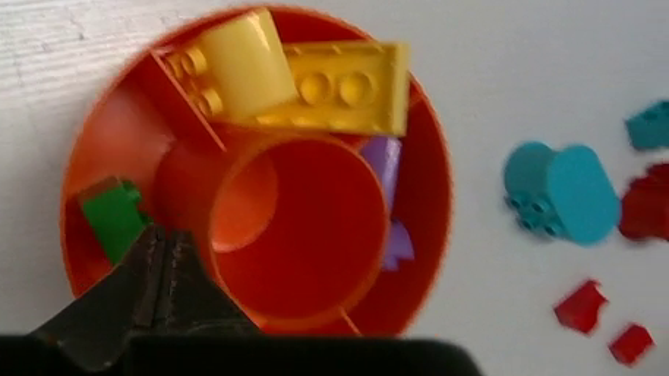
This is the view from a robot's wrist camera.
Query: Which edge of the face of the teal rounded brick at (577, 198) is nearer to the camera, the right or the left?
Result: left
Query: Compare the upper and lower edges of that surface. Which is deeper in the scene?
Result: lower
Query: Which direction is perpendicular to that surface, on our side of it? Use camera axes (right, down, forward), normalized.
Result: x=0.46, y=0.14, z=-0.88
